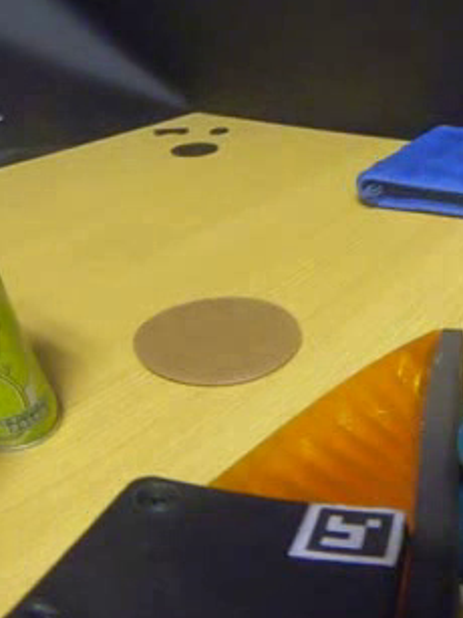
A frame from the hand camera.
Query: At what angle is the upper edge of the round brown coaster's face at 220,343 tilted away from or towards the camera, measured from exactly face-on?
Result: 53 degrees away
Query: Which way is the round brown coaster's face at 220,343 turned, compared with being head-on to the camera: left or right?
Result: left
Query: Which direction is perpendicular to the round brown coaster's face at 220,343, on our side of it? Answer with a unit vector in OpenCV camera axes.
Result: [-0.13, -0.83, -0.55]
